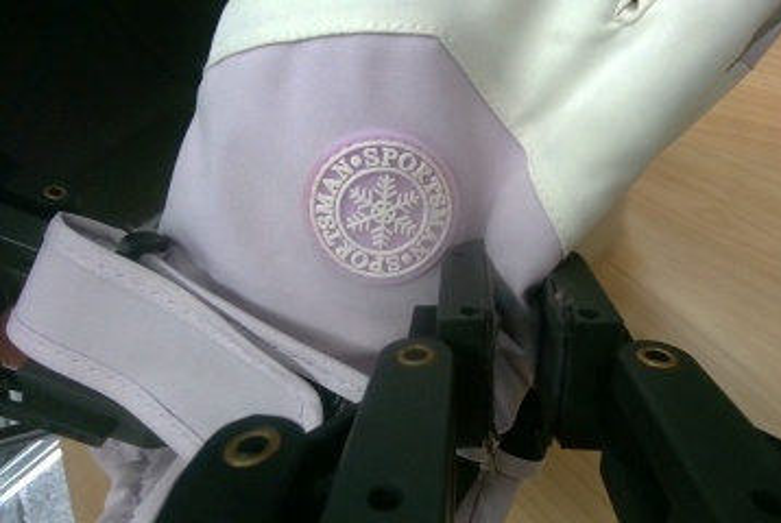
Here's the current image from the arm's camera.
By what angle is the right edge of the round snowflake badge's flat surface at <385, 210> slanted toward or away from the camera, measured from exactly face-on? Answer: Toward the camera by 4 deg
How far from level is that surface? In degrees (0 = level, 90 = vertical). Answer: 57 deg
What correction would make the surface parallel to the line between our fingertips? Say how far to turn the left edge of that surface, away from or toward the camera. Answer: Turn it away from the camera by 5 deg
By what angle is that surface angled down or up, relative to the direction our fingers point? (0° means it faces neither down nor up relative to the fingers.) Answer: Down by 2 deg
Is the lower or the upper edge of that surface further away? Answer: The lower edge
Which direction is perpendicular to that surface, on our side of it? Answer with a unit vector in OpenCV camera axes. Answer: [-0.06, 0.35, -0.94]
